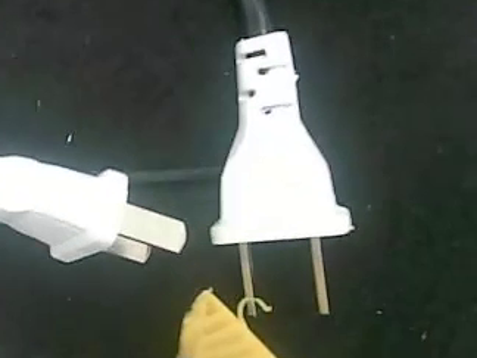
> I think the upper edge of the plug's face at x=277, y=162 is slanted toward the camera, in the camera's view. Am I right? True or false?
true
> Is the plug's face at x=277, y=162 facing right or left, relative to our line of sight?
right
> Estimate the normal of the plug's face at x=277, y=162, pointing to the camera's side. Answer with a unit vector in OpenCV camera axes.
x=0.32, y=0.21, z=-0.92
